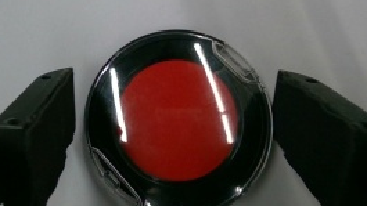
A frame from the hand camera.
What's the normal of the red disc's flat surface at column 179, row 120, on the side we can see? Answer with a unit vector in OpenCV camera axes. (0.08, -0.09, -0.99)
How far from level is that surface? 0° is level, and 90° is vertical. 3°
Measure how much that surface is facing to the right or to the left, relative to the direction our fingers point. left by 4°
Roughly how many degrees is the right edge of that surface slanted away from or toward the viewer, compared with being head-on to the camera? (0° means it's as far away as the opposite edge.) away by 4°
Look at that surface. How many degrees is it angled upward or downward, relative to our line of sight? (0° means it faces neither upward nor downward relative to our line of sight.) up by 2°
